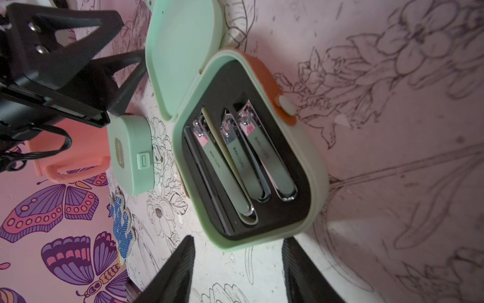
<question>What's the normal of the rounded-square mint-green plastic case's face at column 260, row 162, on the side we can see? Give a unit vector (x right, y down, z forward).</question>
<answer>x=-0.62, y=0.15, z=-0.77</answer>
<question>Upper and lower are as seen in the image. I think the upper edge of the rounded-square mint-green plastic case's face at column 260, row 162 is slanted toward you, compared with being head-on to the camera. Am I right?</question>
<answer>Yes</answer>
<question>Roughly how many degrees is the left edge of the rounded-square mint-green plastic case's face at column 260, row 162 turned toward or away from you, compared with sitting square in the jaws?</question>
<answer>Away from me by 39°</answer>
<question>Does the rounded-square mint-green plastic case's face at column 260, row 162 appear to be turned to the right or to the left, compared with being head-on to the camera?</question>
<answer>To the left</answer>
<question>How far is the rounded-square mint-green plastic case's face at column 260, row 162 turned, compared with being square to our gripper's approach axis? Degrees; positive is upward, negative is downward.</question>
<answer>16</answer>
